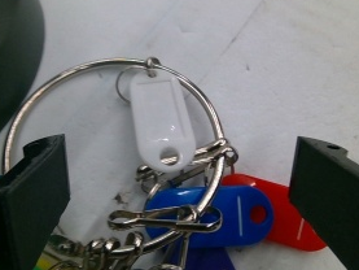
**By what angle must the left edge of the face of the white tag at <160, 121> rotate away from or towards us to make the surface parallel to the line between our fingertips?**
0 degrees

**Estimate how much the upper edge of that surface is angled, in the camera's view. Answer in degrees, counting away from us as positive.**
32

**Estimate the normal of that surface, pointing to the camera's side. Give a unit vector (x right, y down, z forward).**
(0.08, -0.49, -0.87)

